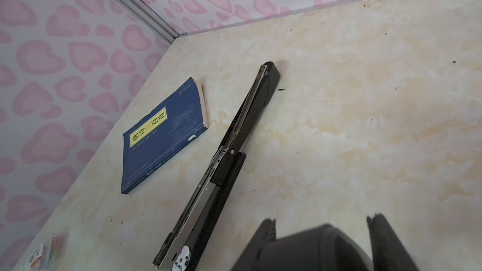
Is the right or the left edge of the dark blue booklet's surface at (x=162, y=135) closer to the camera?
Right.
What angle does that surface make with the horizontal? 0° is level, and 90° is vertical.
5°.
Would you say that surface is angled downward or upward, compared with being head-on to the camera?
Up.
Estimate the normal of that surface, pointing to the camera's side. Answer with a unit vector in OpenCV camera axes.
(-0.62, -0.37, -0.69)
